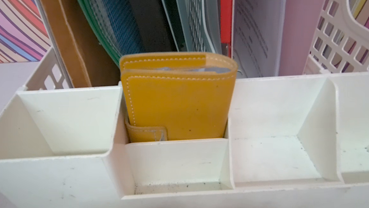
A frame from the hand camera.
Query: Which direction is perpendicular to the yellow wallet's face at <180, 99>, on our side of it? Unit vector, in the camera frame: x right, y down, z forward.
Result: x=-0.01, y=0.57, z=-0.82
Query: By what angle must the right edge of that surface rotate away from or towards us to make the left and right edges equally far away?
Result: turn it away from us by 2 deg
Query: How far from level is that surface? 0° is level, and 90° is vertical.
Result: 86 deg
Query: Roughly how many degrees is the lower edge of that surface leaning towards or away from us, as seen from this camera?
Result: away by 34 deg
